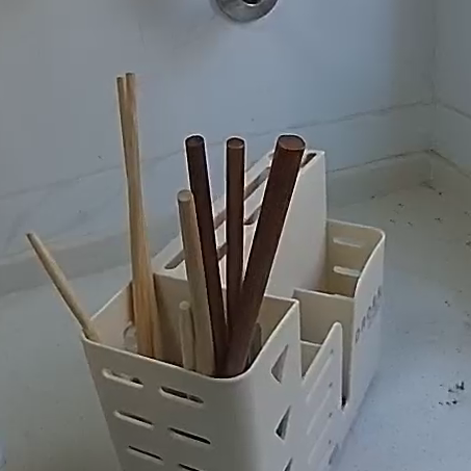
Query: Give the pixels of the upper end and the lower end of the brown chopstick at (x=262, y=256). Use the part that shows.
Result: (x=295, y=135) and (x=228, y=376)
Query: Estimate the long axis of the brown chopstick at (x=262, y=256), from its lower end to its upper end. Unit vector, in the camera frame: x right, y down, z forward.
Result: x=0.17, y=-0.73, z=-0.67
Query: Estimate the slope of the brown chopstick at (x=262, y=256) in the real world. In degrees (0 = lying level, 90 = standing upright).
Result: 71 degrees.
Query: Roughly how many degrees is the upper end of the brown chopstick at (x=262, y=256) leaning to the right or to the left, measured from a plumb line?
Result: 15 degrees right.
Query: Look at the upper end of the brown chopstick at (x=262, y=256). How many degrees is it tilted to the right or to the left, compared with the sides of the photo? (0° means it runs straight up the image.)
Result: 16 degrees right.
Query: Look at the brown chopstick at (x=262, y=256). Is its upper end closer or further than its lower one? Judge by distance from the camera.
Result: Closer.
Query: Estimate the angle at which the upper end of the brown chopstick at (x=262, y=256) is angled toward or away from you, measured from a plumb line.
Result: 13 degrees toward.
